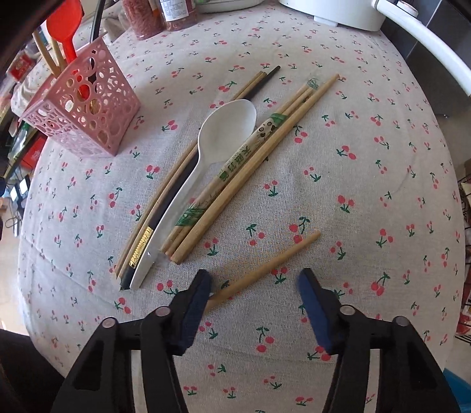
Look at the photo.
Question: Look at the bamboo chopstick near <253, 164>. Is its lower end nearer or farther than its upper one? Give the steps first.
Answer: Ends: lower <174, 262>; upper <339, 74>
Axis, upper to lower (right, down, forward): (-0.62, 0.77, -0.15)
Result: nearer

